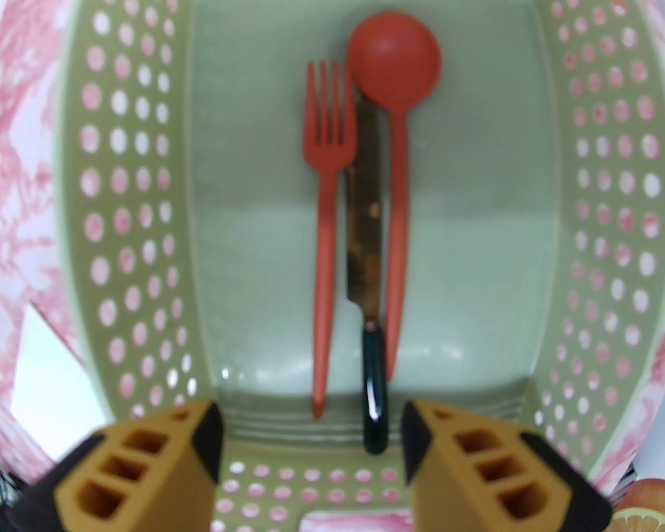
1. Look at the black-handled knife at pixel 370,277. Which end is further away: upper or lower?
the lower end
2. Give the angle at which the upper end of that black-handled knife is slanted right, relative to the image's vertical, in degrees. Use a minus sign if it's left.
-3
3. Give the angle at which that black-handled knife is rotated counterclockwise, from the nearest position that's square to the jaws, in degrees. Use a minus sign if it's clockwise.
5
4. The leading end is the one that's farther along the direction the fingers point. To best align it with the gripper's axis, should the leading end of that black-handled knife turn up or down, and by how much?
turn it 71 degrees down
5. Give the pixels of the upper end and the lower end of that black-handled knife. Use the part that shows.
355,97 and 373,454
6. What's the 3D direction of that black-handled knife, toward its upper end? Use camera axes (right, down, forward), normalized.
(-0.08, -0.98, -0.19)
